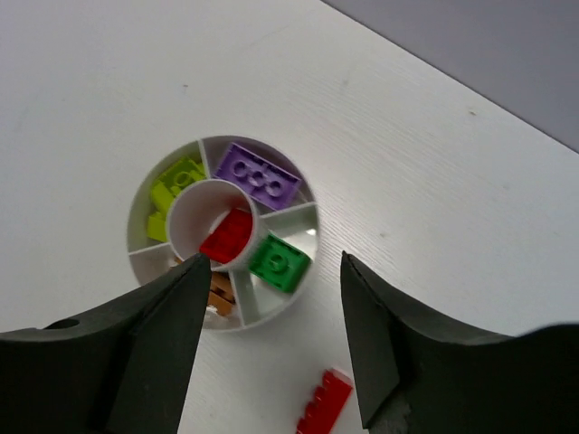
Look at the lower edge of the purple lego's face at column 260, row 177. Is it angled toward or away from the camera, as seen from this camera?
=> toward the camera
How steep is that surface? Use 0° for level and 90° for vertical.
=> 10°
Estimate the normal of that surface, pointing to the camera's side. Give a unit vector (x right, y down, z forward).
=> [0.08, -0.21, -0.97]
